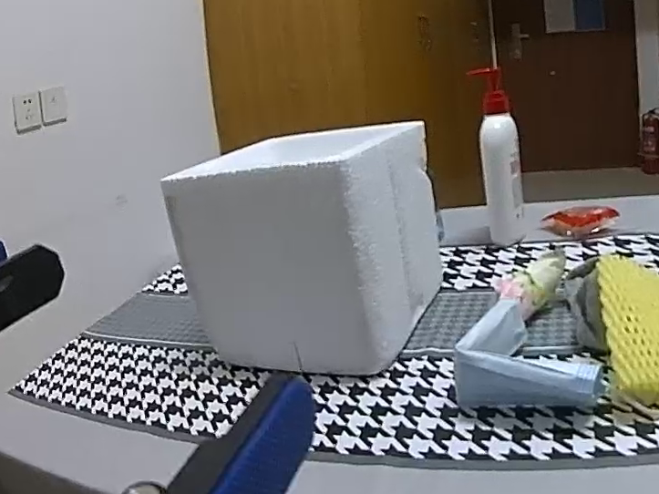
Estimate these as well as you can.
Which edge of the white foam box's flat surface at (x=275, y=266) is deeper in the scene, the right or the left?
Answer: the left edge
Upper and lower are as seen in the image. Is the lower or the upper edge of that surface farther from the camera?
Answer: the lower edge
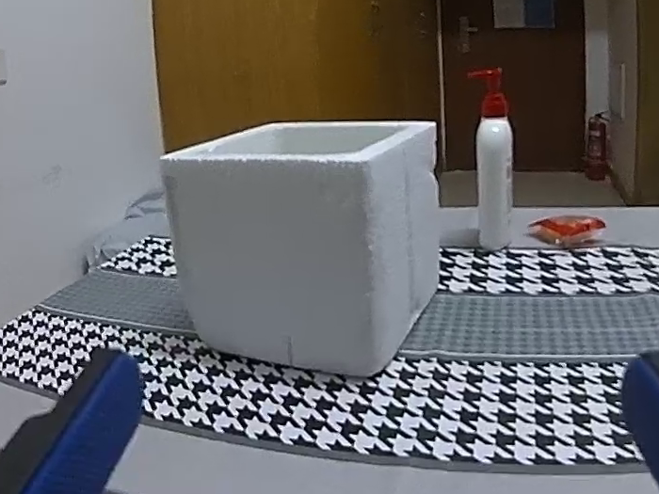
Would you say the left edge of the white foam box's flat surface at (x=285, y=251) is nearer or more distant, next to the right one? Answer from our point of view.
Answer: more distant
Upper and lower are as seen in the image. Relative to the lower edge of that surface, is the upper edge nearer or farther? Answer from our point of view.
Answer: nearer
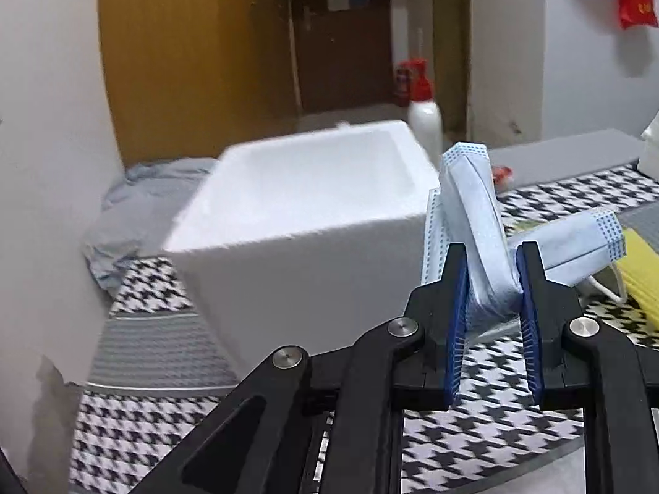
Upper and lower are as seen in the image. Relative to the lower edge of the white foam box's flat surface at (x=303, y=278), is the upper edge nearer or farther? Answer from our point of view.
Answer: nearer
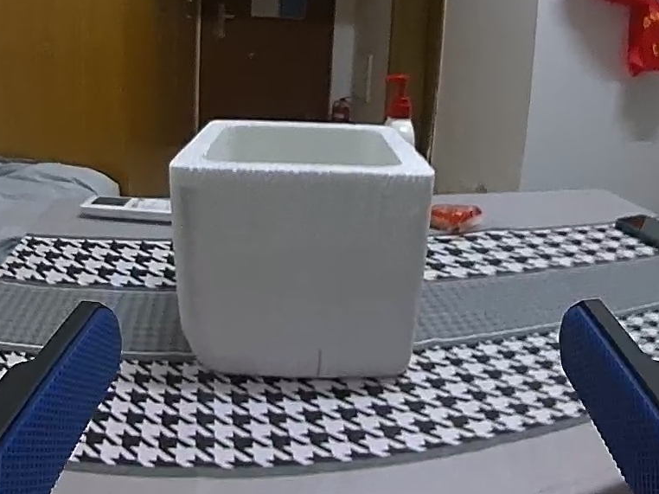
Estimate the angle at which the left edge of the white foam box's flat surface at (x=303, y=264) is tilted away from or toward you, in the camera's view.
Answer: toward me by 5°
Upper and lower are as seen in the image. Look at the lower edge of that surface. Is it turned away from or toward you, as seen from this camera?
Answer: away from me
